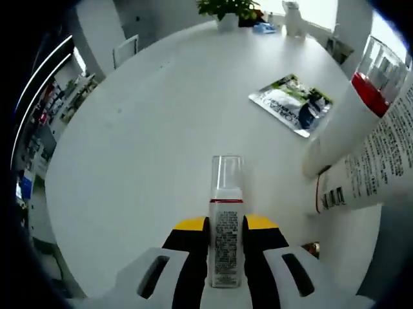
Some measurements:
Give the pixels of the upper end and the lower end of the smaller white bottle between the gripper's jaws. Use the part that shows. (224, 155) and (227, 287)
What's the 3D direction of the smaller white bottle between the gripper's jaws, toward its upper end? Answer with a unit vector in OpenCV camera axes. [0.02, -0.93, 0.37]
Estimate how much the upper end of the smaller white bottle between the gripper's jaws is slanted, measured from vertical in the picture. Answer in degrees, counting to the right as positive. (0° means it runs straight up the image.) -1
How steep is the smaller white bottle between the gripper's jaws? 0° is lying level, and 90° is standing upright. 6 deg
